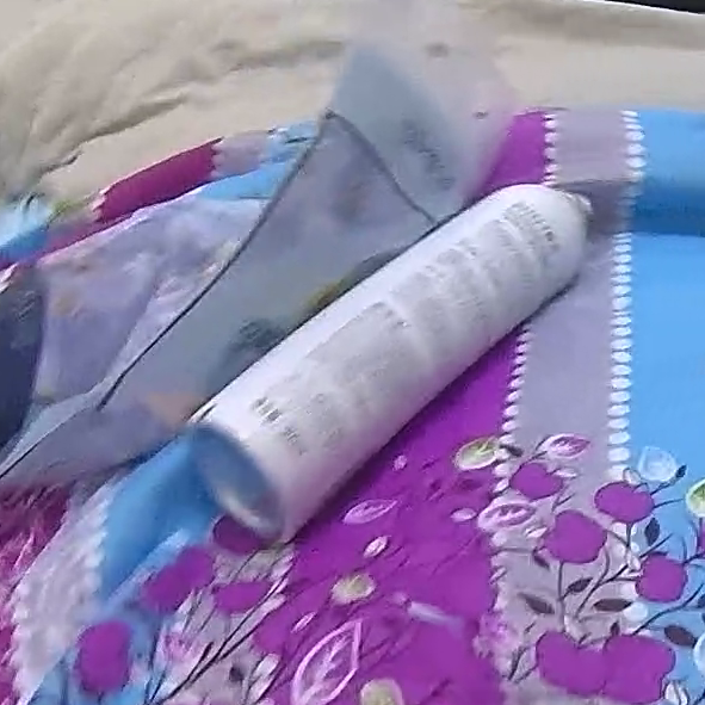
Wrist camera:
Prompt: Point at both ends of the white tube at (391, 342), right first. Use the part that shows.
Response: (581, 199) and (218, 504)

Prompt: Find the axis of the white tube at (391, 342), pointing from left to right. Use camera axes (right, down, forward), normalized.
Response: (0.66, -0.53, 0.53)

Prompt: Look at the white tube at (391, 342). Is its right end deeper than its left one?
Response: Yes

